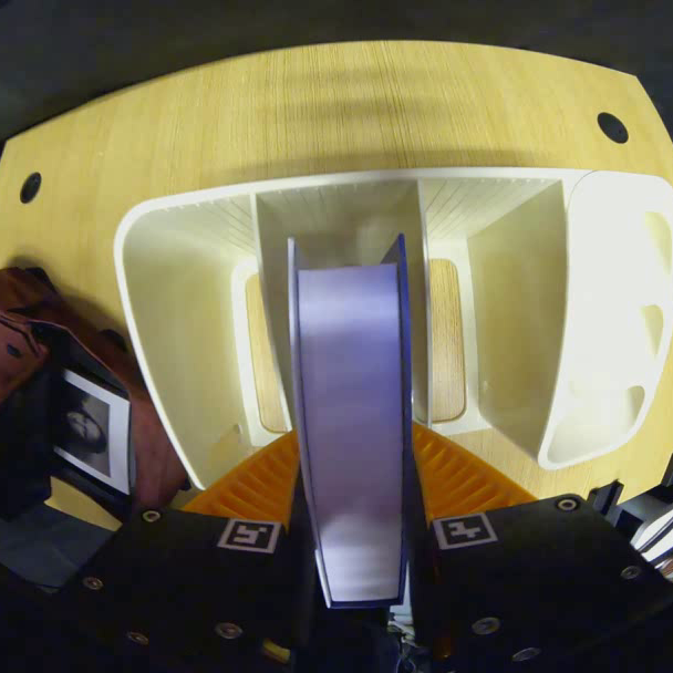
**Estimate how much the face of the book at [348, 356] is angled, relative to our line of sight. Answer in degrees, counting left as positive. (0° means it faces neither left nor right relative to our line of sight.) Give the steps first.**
Normal (right, down, forward): [-0.06, 0.09, -0.99]
Result: 1

